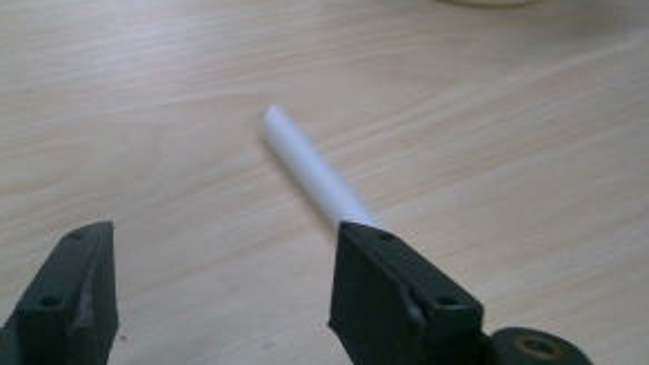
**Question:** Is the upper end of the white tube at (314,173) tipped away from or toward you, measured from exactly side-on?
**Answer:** away

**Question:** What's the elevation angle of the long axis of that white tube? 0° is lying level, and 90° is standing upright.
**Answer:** 1 degree

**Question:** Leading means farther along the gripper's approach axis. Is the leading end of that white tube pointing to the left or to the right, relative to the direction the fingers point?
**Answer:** left

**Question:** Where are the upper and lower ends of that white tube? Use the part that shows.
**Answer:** (262,113) and (366,234)

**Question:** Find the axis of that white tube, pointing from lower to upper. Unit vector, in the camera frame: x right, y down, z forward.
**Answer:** [-0.59, -0.71, 0.38]

